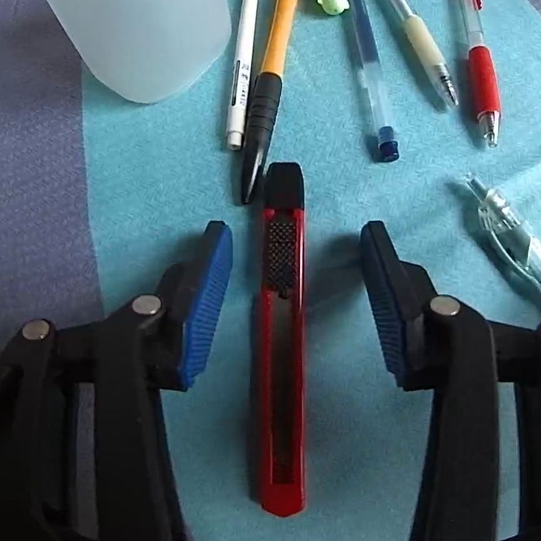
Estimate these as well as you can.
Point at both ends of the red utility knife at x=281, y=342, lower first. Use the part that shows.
x=280, y=516 and x=285, y=162

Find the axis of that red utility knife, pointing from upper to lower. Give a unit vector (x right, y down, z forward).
x=-0.03, y=0.99, z=-0.11

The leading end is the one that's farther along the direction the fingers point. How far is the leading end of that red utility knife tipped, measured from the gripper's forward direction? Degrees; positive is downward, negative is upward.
-48

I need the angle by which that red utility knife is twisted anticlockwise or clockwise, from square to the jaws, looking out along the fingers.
1 degree clockwise

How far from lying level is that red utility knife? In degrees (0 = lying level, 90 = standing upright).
4 degrees

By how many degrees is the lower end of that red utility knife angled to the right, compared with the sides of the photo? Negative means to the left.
-1

